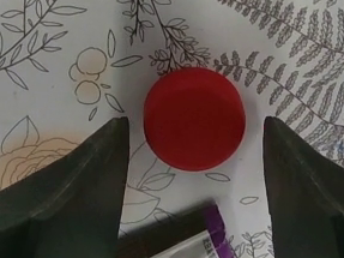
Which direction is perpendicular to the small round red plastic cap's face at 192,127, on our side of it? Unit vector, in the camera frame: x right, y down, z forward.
x=0.01, y=0.38, z=-0.93
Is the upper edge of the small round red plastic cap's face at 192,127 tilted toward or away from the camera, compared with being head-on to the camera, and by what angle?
22 degrees toward the camera
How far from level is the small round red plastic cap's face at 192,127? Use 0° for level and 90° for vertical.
5 degrees
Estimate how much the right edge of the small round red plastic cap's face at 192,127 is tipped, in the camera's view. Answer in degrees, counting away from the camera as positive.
3
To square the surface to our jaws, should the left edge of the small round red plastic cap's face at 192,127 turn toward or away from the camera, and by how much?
turn it 4 degrees away from the camera
